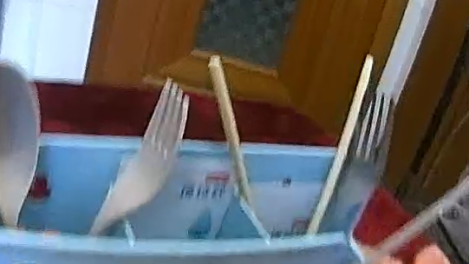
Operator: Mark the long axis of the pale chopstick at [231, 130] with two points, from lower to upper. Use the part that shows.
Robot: [246, 205] and [213, 55]
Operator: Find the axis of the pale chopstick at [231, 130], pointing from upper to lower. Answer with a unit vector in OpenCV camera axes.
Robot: (0.20, 0.89, 0.40)
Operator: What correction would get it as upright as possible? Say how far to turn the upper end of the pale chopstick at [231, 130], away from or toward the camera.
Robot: Turn it 2° away from the camera.
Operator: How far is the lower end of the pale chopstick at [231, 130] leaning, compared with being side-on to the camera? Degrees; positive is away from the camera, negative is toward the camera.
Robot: 24
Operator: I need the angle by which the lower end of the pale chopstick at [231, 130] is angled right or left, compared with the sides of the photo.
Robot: 13° right.
